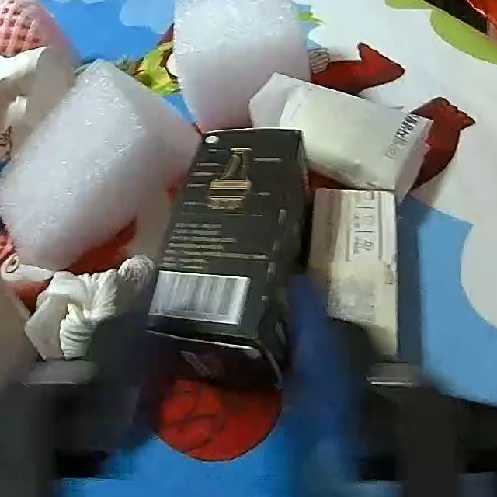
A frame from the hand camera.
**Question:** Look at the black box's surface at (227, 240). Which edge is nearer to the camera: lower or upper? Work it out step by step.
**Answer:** Normal (right, down, forward): [-0.15, -0.55, -0.82]
Result: Lower.

